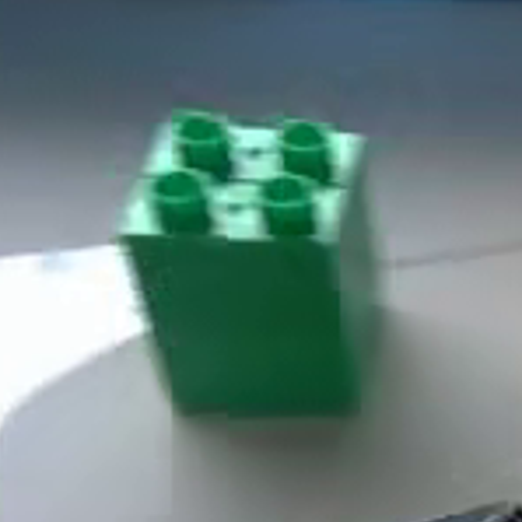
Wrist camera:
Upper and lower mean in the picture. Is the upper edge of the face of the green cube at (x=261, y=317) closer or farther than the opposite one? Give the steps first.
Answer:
Normal (right, down, forward): [-0.17, 0.63, -0.76]
Result: closer
